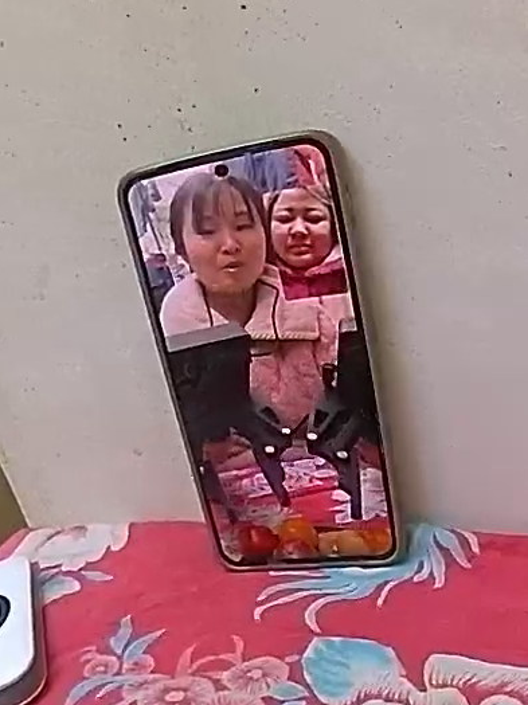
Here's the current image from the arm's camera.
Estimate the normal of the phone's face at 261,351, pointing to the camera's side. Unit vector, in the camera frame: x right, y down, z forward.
[-0.28, 0.27, -0.92]
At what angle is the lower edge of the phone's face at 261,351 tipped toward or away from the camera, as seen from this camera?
away from the camera by 16 degrees
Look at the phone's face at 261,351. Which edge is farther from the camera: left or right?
the left edge
